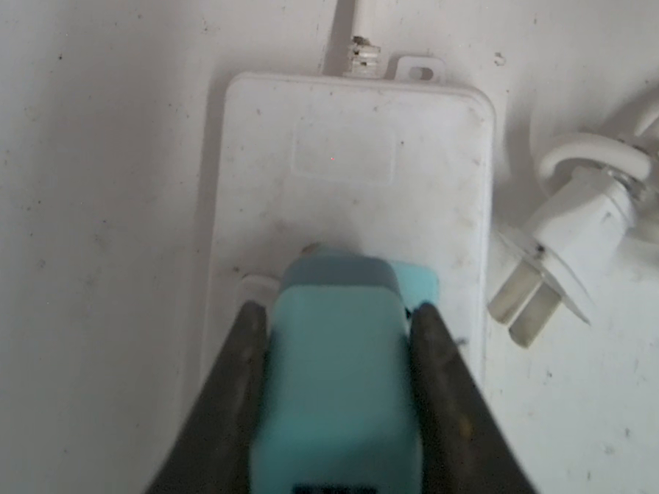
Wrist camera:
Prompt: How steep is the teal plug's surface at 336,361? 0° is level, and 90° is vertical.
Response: 69°

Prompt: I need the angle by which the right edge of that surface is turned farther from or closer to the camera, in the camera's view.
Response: Closer by 5°

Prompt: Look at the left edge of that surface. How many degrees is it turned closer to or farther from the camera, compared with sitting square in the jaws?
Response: Farther by 4°

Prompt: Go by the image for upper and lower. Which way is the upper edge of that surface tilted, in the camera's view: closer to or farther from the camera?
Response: Farther

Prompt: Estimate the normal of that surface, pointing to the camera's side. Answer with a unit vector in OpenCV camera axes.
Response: (-0.07, -0.81, -0.58)

